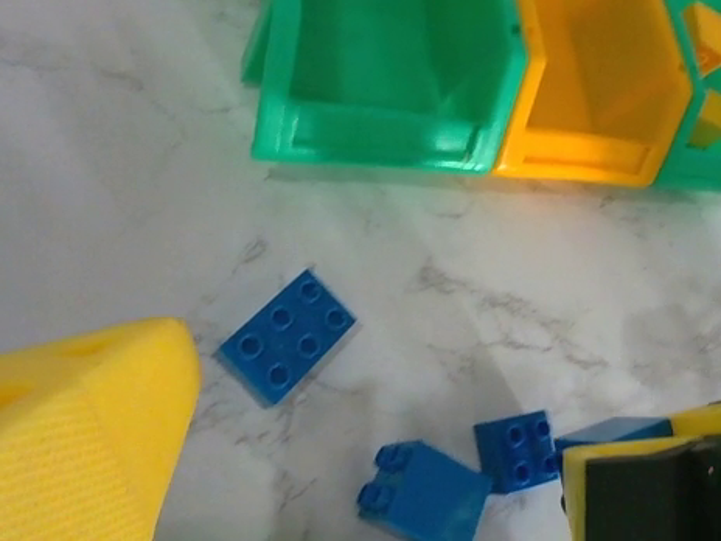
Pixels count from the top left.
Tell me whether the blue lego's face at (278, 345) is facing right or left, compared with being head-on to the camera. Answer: Right.
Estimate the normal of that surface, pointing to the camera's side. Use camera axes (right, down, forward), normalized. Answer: [0.35, -0.22, -0.91]
